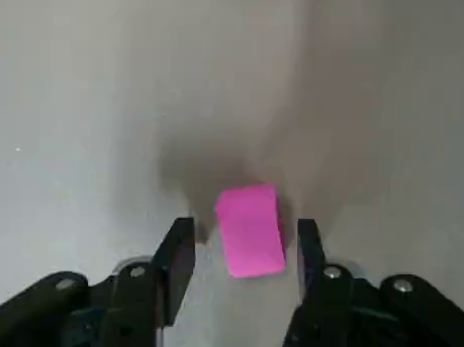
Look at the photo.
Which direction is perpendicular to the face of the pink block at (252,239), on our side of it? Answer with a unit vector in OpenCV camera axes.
x=-0.13, y=0.29, z=-0.95
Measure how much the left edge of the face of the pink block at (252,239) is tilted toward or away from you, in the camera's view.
away by 5 deg
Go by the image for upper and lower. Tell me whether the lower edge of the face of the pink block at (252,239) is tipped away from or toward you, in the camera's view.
away
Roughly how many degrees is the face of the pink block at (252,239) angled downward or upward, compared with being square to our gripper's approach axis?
0 deg
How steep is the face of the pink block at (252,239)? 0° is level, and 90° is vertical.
1 deg
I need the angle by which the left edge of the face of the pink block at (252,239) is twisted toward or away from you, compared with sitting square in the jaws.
away by 1 deg
